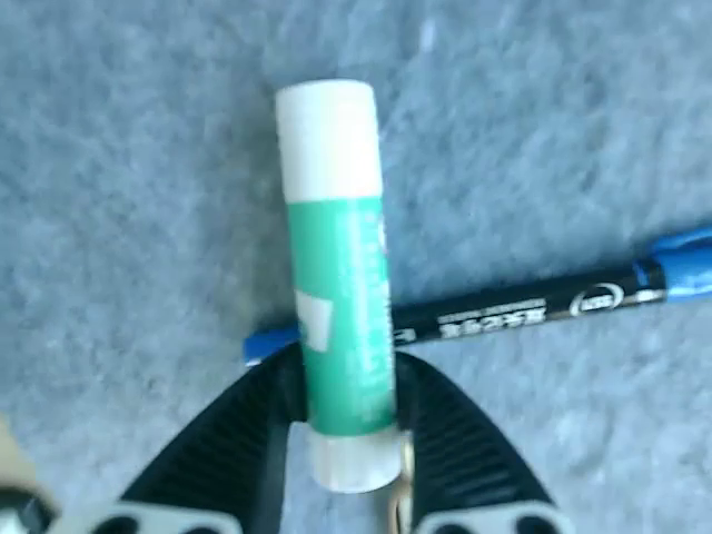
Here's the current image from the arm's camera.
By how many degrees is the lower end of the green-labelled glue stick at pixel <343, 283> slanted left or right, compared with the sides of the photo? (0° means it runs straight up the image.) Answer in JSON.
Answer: {"direction": "right", "degrees": 5}
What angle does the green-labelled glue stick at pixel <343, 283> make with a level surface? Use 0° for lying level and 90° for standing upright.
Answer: 8 degrees
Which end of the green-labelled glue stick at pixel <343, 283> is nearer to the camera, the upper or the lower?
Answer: upper
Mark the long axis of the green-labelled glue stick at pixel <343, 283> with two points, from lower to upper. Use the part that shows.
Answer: <360, 492> and <326, 80>
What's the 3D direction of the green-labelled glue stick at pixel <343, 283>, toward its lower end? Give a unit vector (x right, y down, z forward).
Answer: x=0.07, y=0.98, z=0.20
